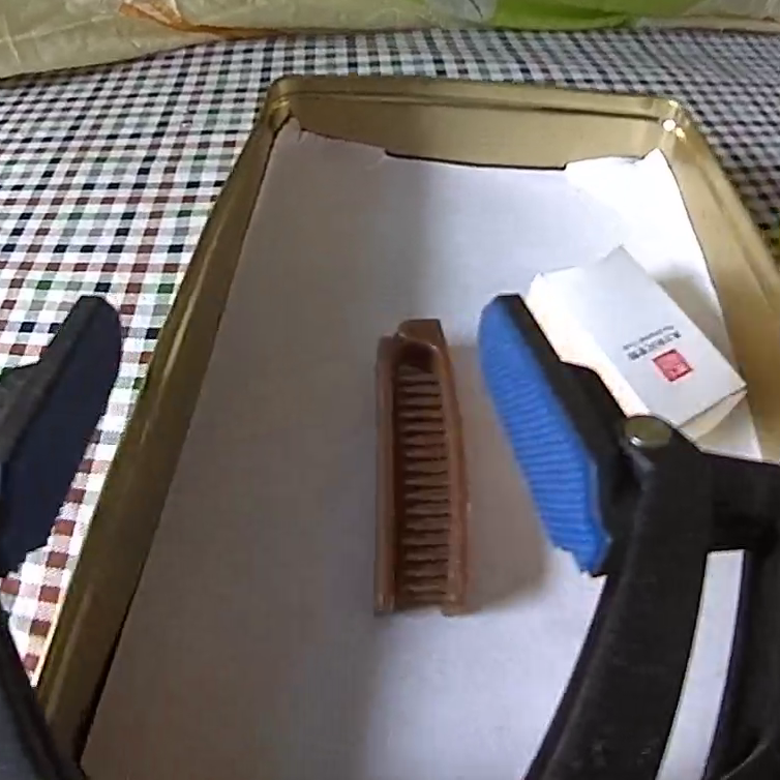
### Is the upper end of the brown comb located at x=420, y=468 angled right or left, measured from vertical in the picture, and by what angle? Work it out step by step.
Ends: upper x=410, y=320; lower x=426, y=614
Result: left by 3°

